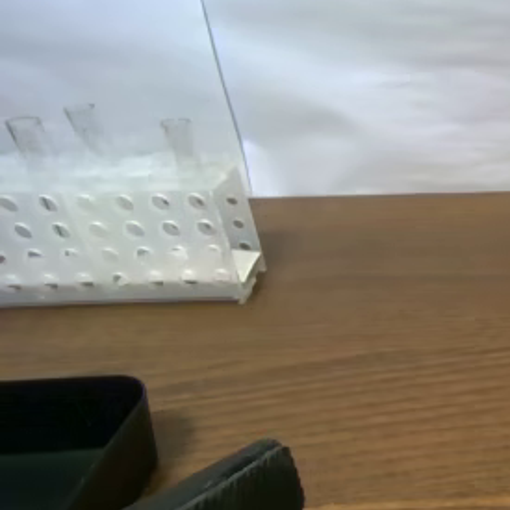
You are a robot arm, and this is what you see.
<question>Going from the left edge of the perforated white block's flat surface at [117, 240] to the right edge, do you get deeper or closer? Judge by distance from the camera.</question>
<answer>Closer</answer>
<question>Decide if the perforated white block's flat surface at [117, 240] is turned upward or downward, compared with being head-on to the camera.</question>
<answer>Downward</answer>
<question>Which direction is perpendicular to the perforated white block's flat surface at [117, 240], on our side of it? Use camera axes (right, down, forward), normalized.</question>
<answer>(-0.32, 0.44, -0.84)</answer>
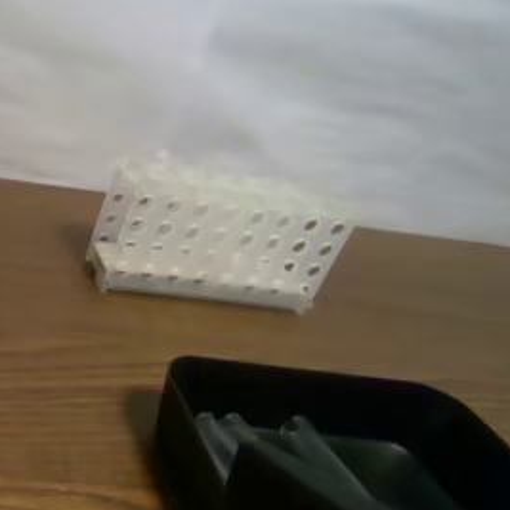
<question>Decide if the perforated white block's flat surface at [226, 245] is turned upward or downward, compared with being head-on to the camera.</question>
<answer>Downward</answer>
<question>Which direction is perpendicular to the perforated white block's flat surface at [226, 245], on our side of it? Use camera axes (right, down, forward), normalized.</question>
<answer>(0.40, 0.47, -0.78)</answer>
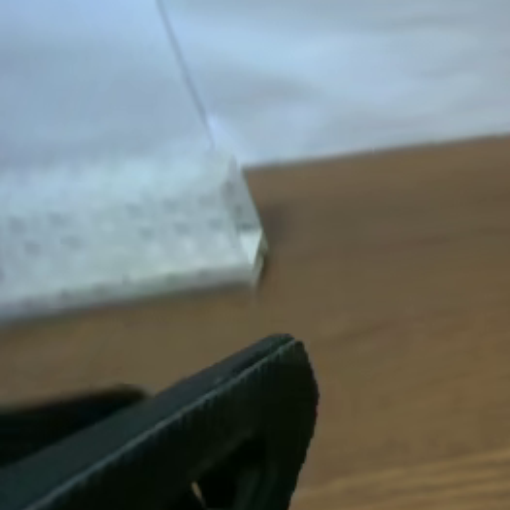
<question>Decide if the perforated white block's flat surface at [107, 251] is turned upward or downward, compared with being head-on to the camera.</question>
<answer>Downward</answer>
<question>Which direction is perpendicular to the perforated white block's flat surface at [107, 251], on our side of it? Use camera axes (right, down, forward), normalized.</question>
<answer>(-0.20, 0.57, -0.80)</answer>
